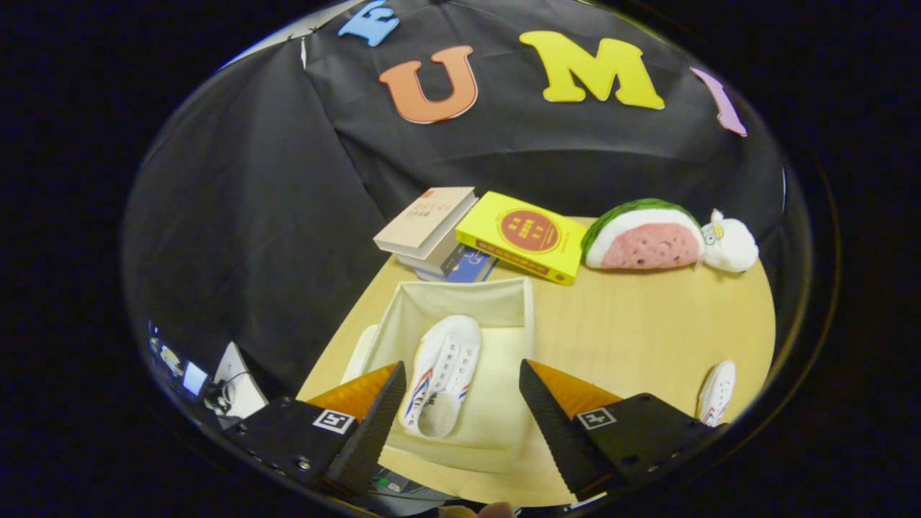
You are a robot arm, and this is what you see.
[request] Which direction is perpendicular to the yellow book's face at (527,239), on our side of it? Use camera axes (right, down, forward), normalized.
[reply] (-0.06, -0.56, -0.83)
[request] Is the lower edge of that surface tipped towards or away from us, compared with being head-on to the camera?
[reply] towards
